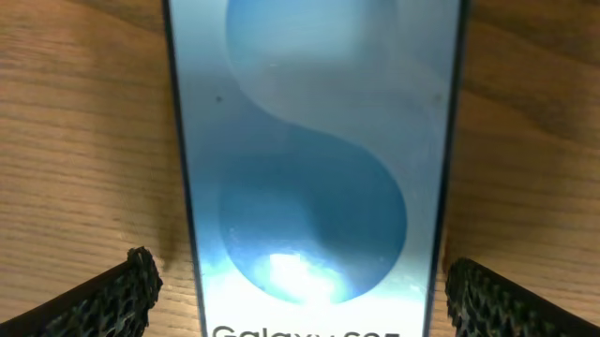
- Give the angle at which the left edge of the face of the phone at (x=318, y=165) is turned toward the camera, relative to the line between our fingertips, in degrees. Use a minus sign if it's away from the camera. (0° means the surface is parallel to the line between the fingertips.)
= -3
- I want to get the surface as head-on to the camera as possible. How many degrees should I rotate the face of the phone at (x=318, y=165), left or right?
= Turn it right by 1°
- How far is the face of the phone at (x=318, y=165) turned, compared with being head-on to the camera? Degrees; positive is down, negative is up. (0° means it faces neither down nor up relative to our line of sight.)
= 14
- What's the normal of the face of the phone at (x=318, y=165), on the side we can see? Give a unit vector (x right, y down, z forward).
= (-0.07, 0.25, -0.97)
